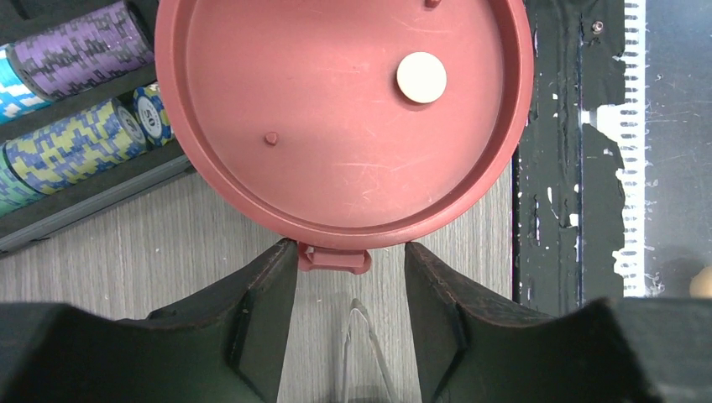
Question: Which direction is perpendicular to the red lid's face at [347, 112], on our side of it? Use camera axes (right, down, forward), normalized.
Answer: [0.14, 0.00, -0.99]

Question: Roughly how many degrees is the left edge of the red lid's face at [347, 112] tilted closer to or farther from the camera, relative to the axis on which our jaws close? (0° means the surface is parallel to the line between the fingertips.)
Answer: closer by 8°

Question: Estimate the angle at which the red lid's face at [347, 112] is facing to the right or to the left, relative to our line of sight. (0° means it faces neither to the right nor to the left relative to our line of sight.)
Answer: right by 7°

